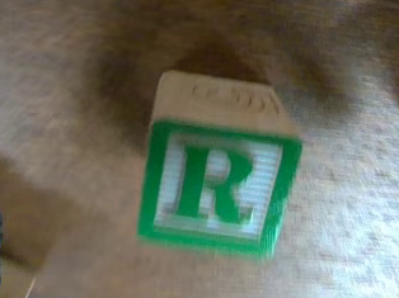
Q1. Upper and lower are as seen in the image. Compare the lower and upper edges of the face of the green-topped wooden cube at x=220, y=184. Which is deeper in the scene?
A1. the lower edge

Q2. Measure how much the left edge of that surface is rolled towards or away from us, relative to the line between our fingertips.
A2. 0 deg

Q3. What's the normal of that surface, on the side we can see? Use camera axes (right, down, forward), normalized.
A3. x=0.01, y=0.44, z=-0.90

